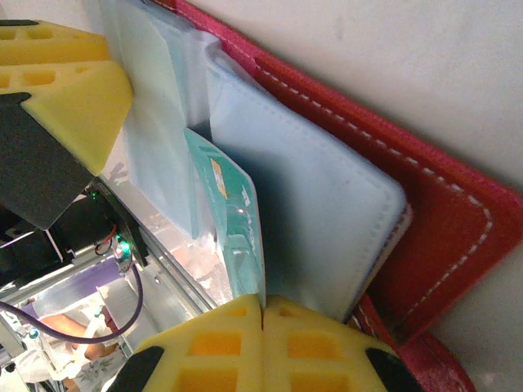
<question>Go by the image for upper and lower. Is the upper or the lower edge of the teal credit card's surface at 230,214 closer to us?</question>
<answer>The upper edge.</answer>
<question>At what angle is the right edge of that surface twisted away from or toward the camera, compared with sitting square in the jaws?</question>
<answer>Toward the camera by 55°.</answer>
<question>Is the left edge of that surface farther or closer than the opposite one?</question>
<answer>Farther.</answer>
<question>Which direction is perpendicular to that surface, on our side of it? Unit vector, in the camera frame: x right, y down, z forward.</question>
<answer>(-0.83, 0.34, -0.45)</answer>
